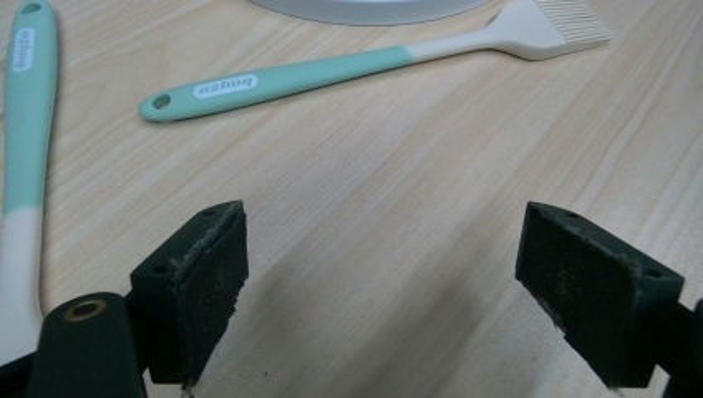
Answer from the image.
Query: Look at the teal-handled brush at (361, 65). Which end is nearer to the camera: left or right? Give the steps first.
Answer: Ends: left (139, 111); right (612, 13)
Axis, right to left (right, down, forward): [-0.95, 0.26, -0.16]
Result: Left.
